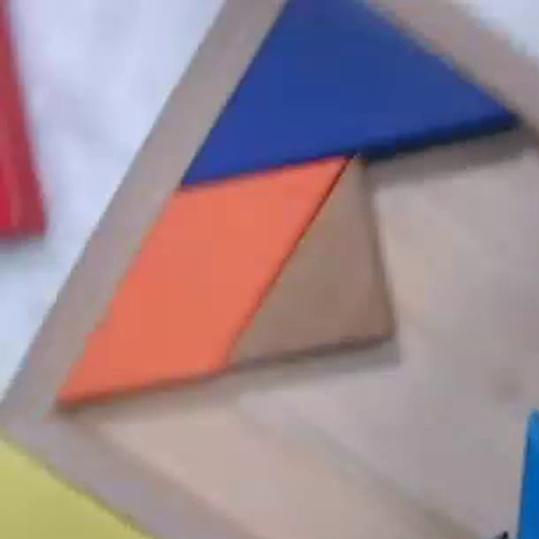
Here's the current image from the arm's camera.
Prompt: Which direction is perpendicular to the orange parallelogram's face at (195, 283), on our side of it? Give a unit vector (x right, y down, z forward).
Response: (-0.40, -0.05, -0.91)

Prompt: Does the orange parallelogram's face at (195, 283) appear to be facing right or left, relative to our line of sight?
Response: left

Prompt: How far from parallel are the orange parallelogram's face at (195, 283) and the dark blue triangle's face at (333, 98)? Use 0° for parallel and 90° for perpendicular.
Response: 1 deg

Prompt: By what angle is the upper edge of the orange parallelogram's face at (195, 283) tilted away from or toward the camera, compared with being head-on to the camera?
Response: 2 deg away from the camera

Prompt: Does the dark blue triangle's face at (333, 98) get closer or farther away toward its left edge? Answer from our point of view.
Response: farther away

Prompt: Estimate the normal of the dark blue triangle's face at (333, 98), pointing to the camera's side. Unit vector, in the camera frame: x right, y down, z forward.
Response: (-0.38, -0.05, -0.92)

